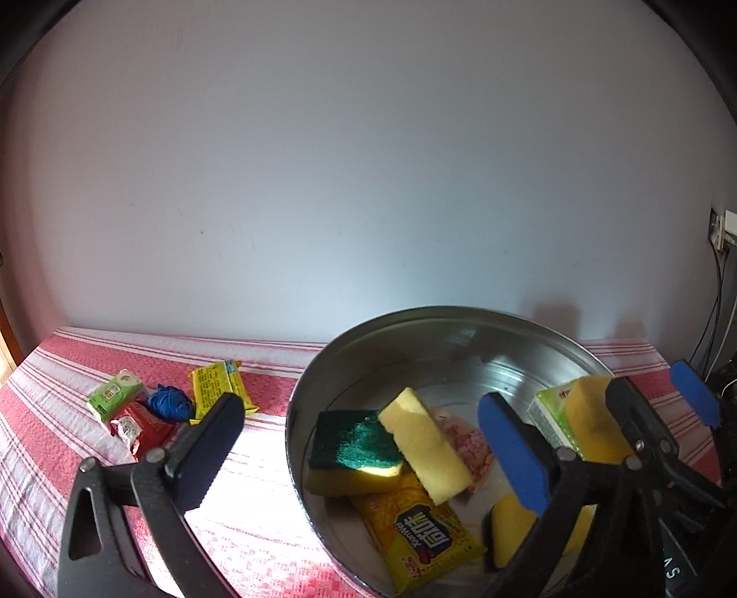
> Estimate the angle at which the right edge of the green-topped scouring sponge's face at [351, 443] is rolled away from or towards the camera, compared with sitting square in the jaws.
Towards the camera by 1 deg
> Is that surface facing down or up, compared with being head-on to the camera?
Up
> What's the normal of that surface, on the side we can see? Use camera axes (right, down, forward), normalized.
x=0.01, y=-0.88, z=-0.47
